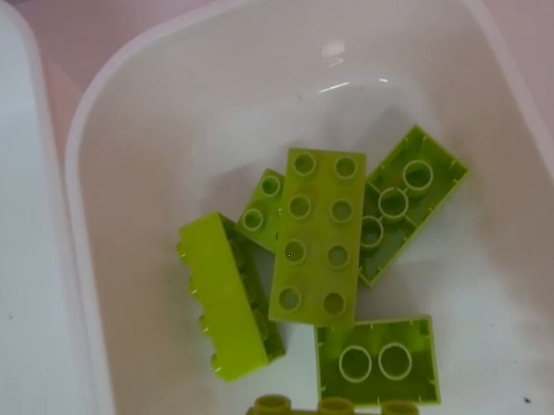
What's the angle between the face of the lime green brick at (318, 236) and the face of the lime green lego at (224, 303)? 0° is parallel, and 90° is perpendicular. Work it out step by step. Normal (right, down, forward): [-0.17, -0.27, -0.95]
Other normal: [-0.22, -0.22, -0.95]
Result: 4°
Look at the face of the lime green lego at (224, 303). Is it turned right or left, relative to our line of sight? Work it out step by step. Normal (right, down, forward): [-0.22, -0.22, -0.95]
Result: left
